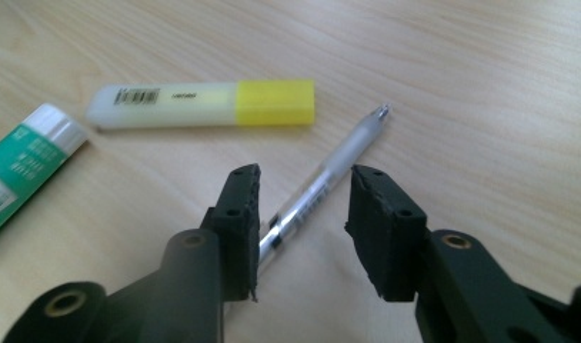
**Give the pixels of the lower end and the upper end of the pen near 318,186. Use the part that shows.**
249,265 and 389,105

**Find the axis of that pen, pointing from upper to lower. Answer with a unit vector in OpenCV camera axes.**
(-0.63, 0.67, -0.39)

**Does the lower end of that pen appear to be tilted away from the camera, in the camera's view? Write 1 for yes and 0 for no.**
0

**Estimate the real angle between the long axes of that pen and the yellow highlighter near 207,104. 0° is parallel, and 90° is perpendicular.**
51 degrees.

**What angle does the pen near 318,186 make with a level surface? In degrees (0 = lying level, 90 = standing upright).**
1 degree.

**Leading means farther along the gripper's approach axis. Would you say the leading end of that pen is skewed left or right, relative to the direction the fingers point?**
Right.

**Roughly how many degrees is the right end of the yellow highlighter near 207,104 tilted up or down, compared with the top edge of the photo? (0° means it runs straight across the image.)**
2 degrees up.

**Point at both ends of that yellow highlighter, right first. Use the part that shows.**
314,101 and 85,108

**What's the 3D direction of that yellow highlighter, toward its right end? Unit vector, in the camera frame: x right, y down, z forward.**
(1.00, -0.01, -0.03)

